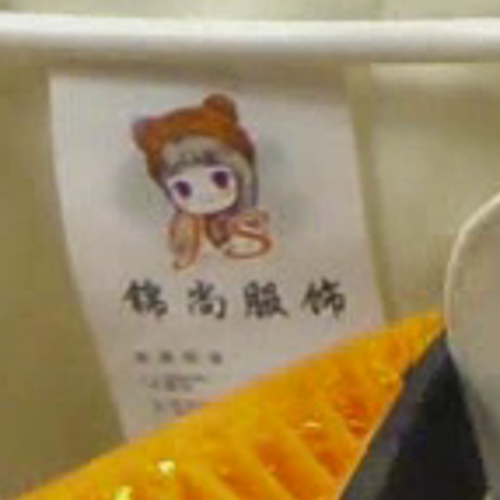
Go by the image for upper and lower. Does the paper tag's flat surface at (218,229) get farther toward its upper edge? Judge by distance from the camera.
No
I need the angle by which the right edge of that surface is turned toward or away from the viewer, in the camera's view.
Toward by 7 degrees
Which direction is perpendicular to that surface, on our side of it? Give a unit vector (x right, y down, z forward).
(-0.08, 0.29, -0.95)
